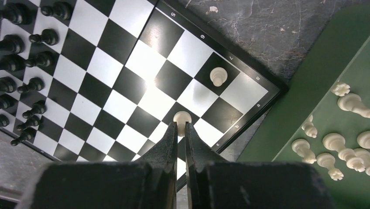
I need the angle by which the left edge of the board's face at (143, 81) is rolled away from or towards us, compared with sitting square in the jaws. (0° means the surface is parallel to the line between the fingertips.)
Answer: Away by 10 deg.
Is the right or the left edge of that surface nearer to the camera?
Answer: Right.
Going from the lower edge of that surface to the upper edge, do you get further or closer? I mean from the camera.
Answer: Closer.
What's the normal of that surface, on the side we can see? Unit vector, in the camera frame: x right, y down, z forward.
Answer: (-0.16, 0.43, -0.89)
